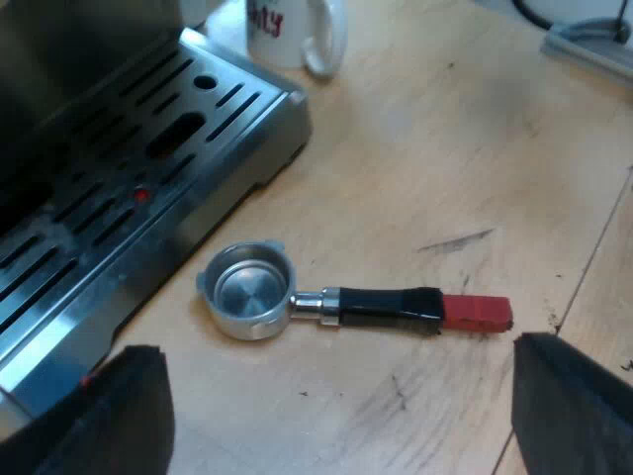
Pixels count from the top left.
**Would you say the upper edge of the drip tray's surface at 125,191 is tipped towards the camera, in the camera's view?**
no

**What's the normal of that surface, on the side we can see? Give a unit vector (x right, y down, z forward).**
[0.10, -0.60, -0.80]

